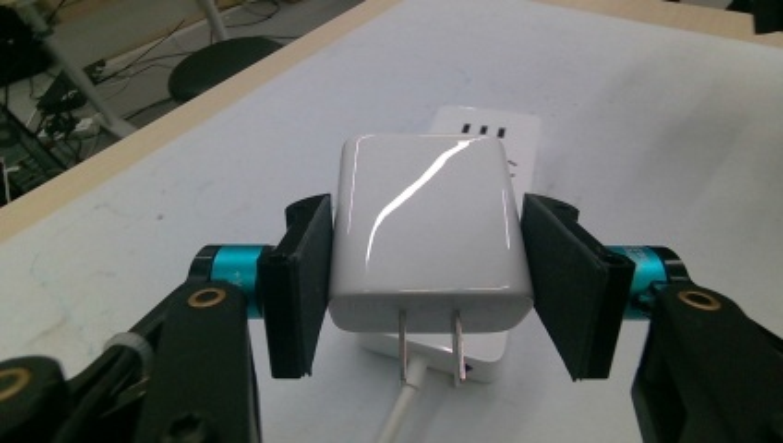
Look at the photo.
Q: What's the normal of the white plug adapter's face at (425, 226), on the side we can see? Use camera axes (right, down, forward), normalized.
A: (-0.02, -0.57, -0.82)
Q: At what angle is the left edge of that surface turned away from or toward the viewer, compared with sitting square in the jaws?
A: Away from the viewer by 1°
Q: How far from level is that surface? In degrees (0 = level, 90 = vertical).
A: 8°
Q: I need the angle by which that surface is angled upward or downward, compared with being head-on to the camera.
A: Upward by 34°
